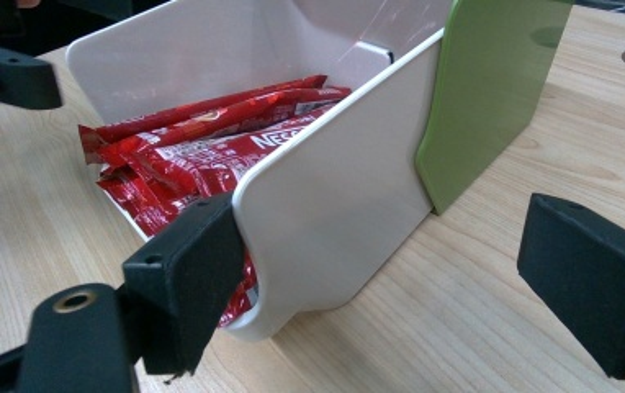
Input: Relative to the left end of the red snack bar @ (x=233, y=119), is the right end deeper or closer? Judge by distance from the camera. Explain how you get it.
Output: Ends: right (x=349, y=88); left (x=99, y=155)
Axis, left to right (right, down, forward): x=0.76, y=-0.37, z=0.54
Result: deeper
